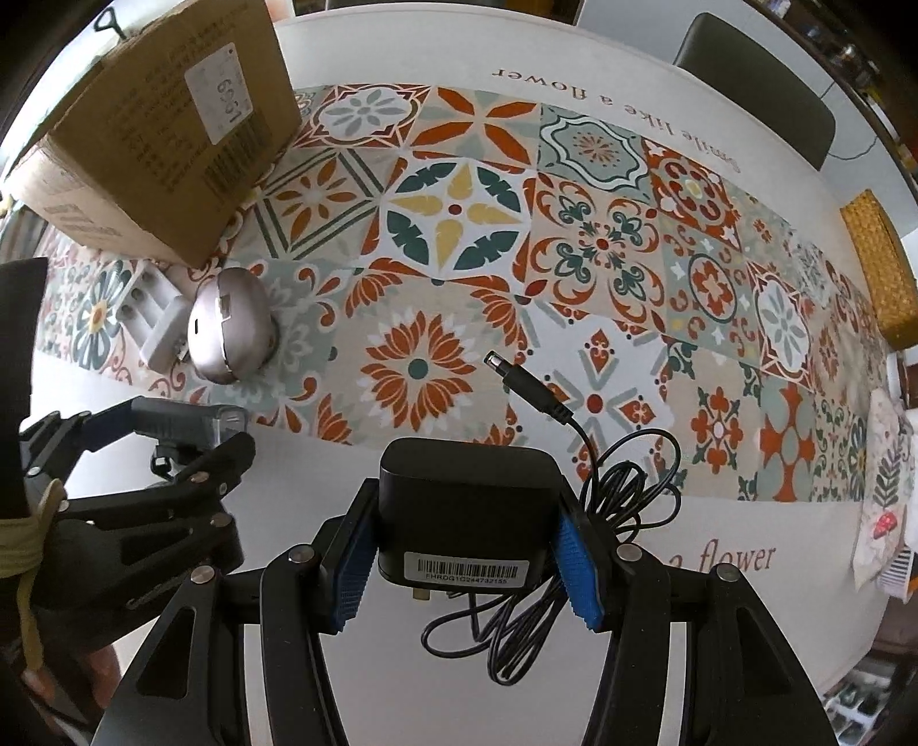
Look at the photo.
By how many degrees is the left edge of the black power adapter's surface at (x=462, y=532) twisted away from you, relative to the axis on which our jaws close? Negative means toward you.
0
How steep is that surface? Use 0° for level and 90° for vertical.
21 degrees
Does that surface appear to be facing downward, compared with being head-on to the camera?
yes
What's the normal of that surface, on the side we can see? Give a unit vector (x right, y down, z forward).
(-0.01, 0.13, -0.99)
